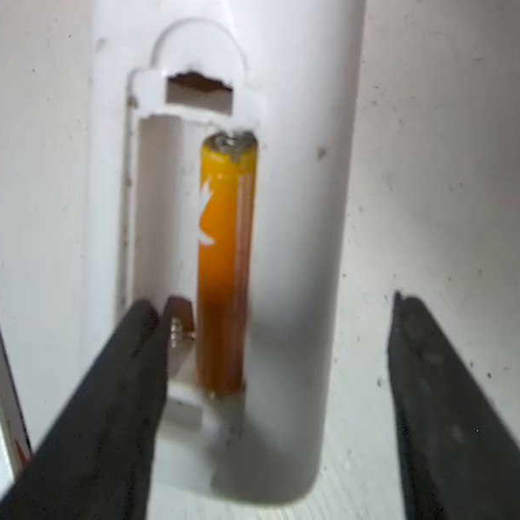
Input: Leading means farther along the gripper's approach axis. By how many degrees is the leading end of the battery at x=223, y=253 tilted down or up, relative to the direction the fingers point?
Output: Up by 69 deg.
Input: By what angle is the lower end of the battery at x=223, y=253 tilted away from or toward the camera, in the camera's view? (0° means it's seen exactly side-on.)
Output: Away from the camera by 30 deg.
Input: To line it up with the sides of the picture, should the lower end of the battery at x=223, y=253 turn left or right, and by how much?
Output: Turn it right by 3 deg.
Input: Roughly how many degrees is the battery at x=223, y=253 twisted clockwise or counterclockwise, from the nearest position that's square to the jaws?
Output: Clockwise by 4 deg.
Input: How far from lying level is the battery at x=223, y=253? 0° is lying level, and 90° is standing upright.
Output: 22 deg.
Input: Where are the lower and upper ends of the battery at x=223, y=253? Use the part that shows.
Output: x=215, y=396 and x=230, y=131
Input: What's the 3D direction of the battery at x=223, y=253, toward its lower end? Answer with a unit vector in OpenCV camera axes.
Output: [-0.06, 0.87, 0.48]
